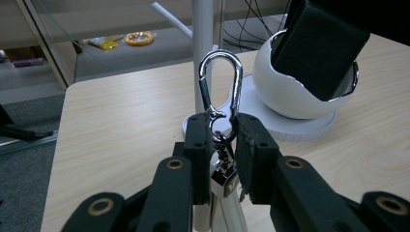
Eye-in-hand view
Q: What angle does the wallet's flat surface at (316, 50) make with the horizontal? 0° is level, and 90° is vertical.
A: 66 degrees.
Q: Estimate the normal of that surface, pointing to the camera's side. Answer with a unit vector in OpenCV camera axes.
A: [0.02, 0.31, -0.95]
